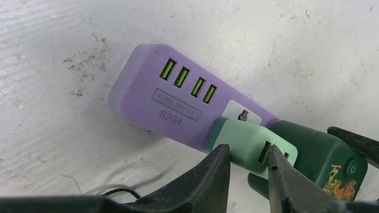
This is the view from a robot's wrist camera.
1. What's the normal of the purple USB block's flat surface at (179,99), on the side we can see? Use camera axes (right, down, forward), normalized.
(0.37, 0.14, -0.92)
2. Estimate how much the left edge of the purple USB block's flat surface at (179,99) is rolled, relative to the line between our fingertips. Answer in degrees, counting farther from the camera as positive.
-36
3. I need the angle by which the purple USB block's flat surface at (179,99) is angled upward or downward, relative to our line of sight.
7 degrees down.
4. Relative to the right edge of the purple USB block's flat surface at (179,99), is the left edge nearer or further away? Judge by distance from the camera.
Nearer.
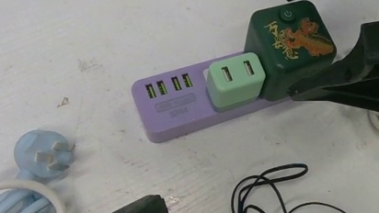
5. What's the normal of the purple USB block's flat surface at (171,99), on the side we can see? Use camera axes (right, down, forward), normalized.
(-0.06, -0.31, -0.95)
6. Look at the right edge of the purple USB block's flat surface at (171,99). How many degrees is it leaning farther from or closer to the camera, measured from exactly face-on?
6 degrees closer.
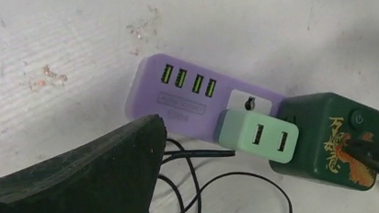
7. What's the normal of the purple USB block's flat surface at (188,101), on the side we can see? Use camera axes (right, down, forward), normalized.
(0.25, 0.01, -0.97)
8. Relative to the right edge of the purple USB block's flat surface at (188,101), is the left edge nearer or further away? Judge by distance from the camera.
Nearer.
